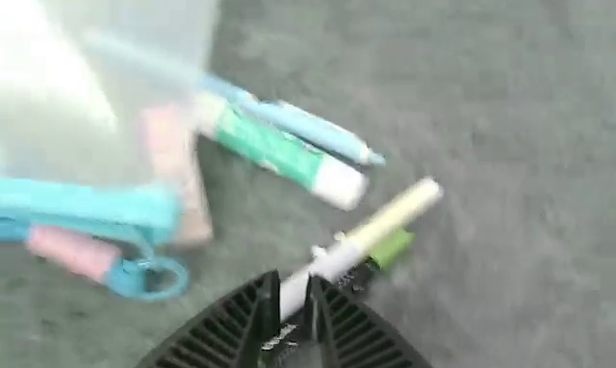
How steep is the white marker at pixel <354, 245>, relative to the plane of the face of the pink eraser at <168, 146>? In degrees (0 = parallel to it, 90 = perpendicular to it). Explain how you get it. Ends: right <438, 184>; left <270, 305>
Axis, left to right (right, down, forward): x=0.77, y=-0.46, z=0.44
Other normal: x=0.30, y=-0.33, z=-0.89
Result: 0 degrees
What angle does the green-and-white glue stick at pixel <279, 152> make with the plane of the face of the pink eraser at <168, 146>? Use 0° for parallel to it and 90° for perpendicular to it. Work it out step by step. Ends: right <361, 197>; left <192, 104>
Axis, left to right (right, down, forward): x=0.87, y=0.47, z=0.11
Other normal: x=0.30, y=-0.33, z=-0.89
Result: 0 degrees
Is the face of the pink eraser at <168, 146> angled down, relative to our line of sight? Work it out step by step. Normal (right, down, forward): x=0.30, y=-0.33, z=-0.89
Result: No
